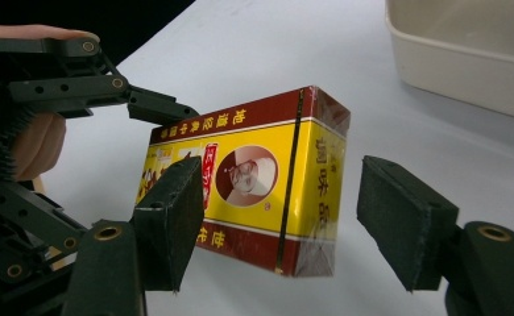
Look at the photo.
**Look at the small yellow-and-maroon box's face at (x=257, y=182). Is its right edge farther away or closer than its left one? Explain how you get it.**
Normal (right, down, forward): [-0.71, -0.24, -0.67]
Result: Closer

